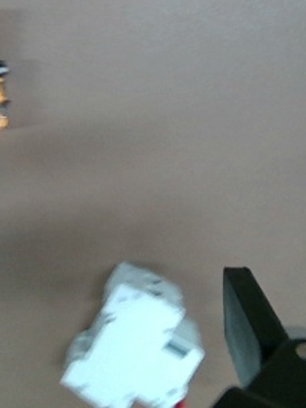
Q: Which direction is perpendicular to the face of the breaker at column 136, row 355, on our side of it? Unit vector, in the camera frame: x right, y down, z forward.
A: (0.06, 0.27, -0.96)
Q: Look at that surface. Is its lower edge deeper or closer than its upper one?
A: Deeper.
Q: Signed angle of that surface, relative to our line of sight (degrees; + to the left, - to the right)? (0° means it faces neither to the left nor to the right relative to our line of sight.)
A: -1
